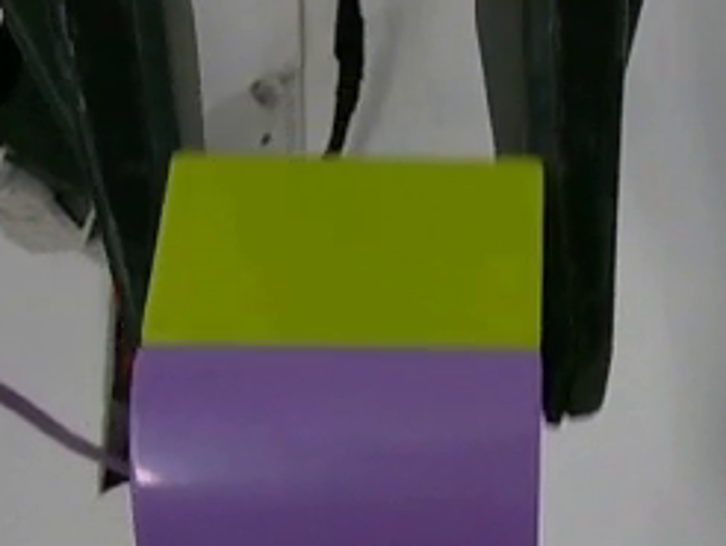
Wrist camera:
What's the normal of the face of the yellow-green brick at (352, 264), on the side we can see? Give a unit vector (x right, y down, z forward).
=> (-0.11, -0.56, -0.82)
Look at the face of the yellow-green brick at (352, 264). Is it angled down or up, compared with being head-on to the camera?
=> Up
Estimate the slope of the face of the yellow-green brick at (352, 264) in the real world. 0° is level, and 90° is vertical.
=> 30 degrees
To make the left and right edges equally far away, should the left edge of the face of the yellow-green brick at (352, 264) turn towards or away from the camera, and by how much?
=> Turn it towards the camera by 8 degrees
